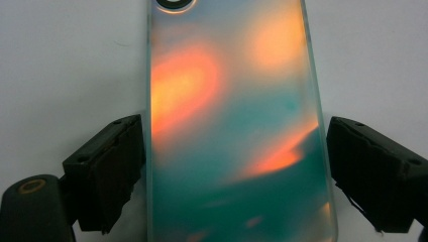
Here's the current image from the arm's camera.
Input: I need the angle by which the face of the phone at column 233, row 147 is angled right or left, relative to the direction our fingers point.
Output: Right by 1 deg.
